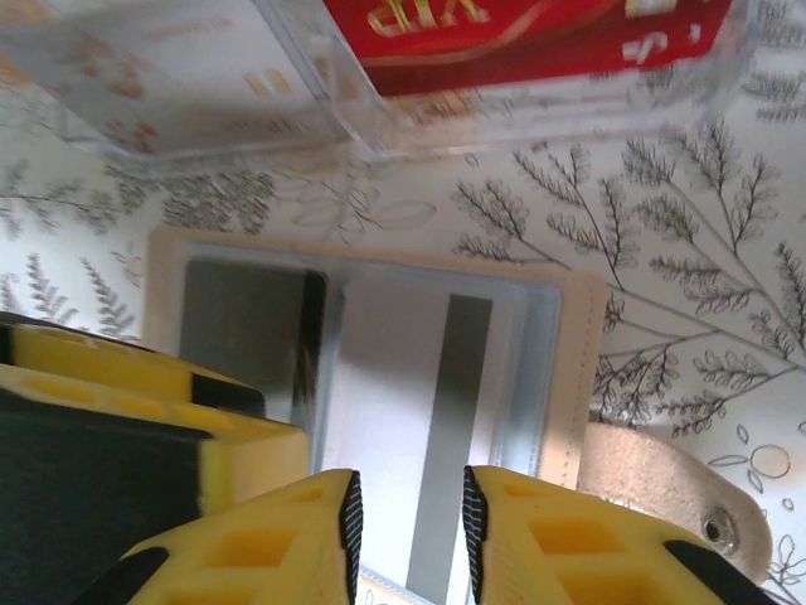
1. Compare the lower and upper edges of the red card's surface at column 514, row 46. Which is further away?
the lower edge
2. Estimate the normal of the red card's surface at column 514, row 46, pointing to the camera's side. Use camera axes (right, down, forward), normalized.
(-0.05, 0.98, -0.17)
